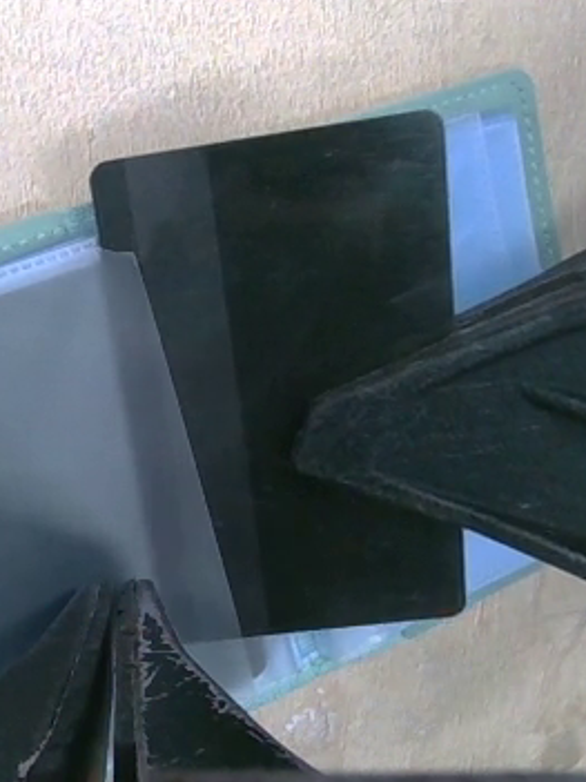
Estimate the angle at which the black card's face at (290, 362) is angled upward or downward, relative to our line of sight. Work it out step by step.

Normal (right, down, forward): [0.06, 0.23, -0.97]
Result: Downward by 11°.

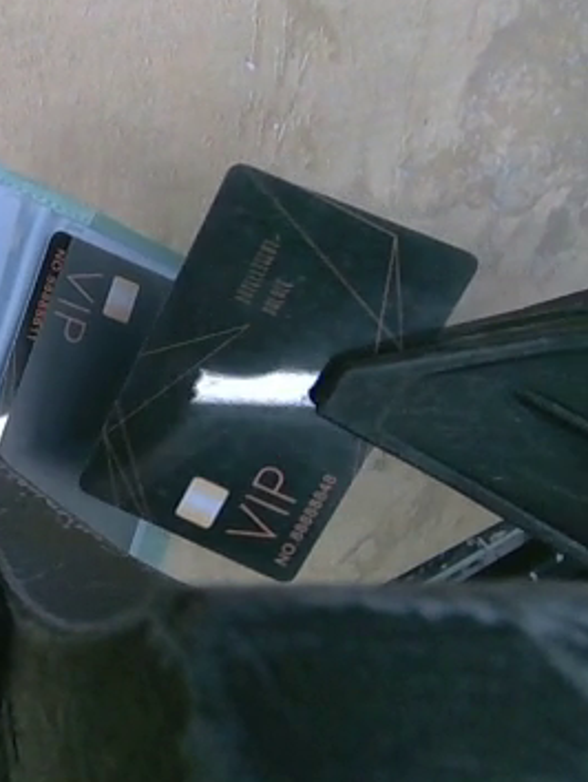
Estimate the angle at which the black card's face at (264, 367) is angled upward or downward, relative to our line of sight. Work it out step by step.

Normal (right, down, forward): [0.19, 0.28, -0.94]
Result: Downward by 15°.

